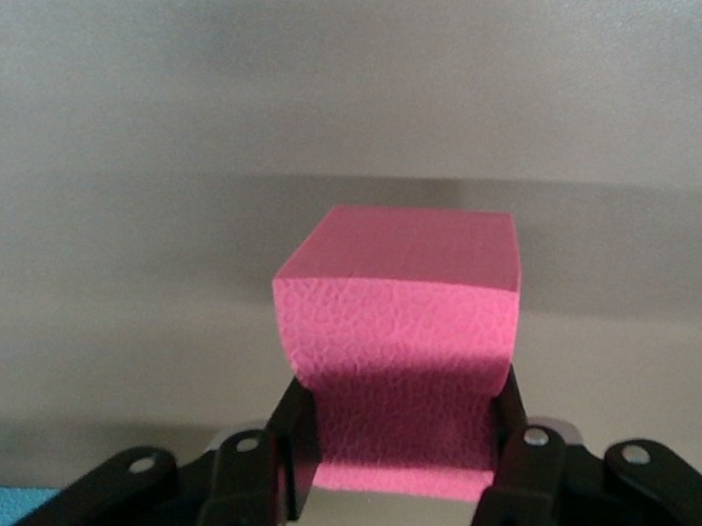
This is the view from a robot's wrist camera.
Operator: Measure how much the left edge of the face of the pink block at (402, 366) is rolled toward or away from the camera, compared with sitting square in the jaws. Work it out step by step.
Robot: Normal (right, down, forward): x=-0.25, y=0.40, z=-0.88
Line between the fingertips: x=0.99, y=0.00, z=-0.15
Result: 6° away.
